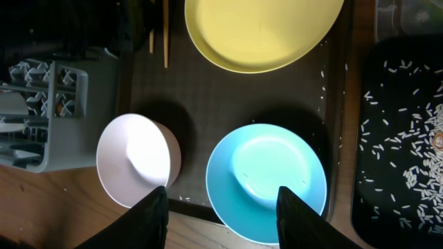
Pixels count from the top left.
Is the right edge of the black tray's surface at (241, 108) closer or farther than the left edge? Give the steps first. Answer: Normal (right, down, forward): (-0.35, -0.01, -0.94)
Result: closer
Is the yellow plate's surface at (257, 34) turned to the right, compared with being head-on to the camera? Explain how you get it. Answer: Normal (right, down, forward): (-0.35, -0.01, -0.94)
Result: nope
